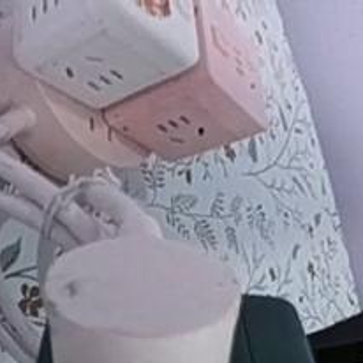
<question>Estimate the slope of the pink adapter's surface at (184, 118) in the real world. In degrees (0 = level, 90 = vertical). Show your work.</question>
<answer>Normal (right, down, forward): x=0.03, y=0.87, z=-0.50
Up: x=0.83, y=-0.29, z=-0.48
Result: 90°.</answer>
